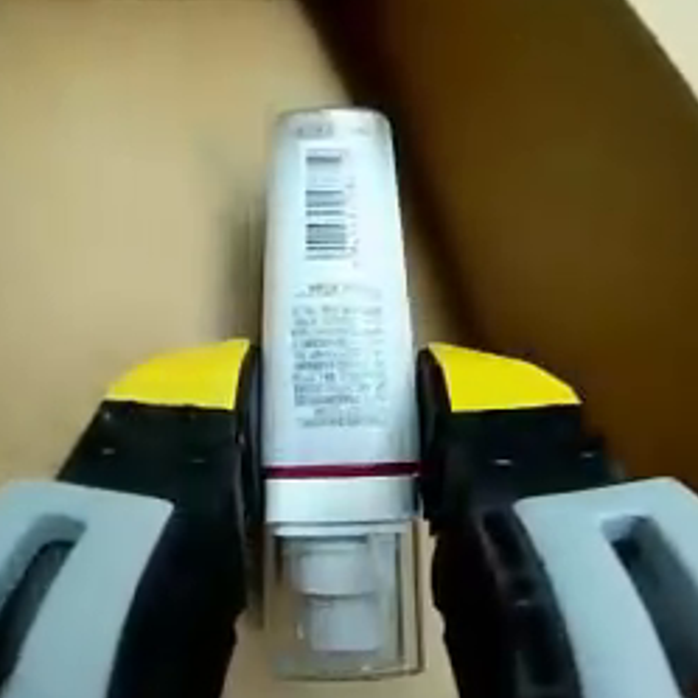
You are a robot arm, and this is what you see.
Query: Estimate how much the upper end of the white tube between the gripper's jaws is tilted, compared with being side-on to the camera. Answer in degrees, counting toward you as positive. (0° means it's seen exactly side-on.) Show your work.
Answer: Ends: upper column 333, row 110; lower column 335, row 677
Axis, lower to upper (right, down, forward): x=-0.02, y=-0.97, z=0.24
Result: -11
